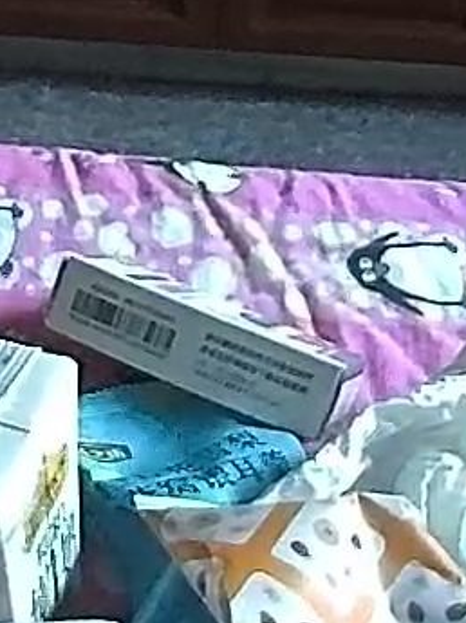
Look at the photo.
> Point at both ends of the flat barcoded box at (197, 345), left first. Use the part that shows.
(53, 280) and (343, 407)
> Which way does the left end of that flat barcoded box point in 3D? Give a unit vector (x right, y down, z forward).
[-0.90, -0.38, 0.22]
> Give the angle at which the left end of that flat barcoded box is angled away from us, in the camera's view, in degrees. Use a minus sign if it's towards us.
14
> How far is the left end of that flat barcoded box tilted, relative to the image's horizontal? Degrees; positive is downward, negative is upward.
-24
